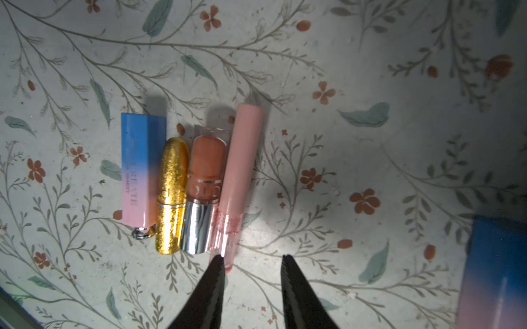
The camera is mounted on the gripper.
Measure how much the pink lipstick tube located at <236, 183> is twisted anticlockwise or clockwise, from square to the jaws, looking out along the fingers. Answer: clockwise by 13°
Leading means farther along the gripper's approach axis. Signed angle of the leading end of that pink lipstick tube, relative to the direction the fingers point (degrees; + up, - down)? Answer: 72
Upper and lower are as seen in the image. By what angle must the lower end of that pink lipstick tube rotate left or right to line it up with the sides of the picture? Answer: turn it right by 12°
